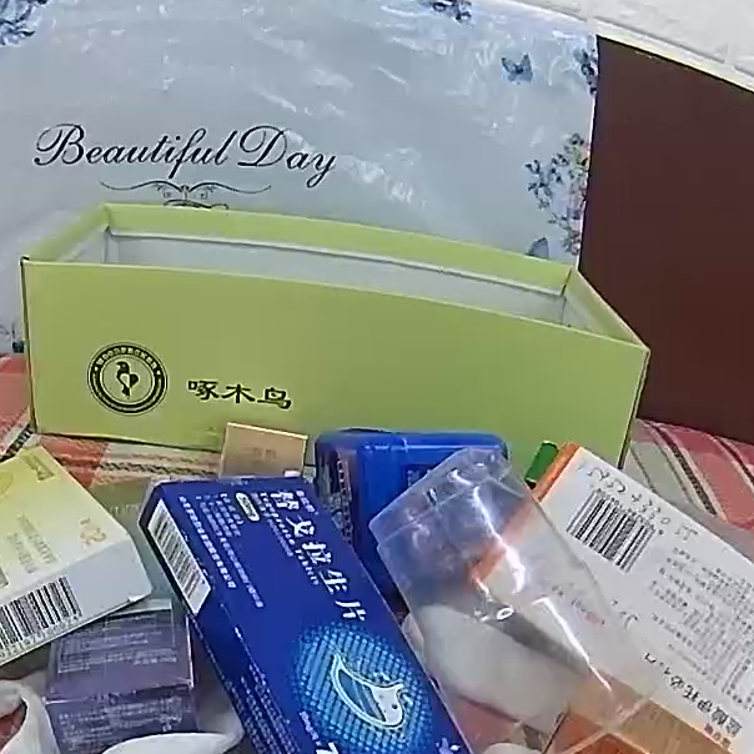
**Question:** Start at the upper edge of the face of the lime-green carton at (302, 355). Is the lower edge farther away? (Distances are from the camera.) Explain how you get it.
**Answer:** Normal (right, down, forward): (0.01, 0.36, -0.93)
Result: yep

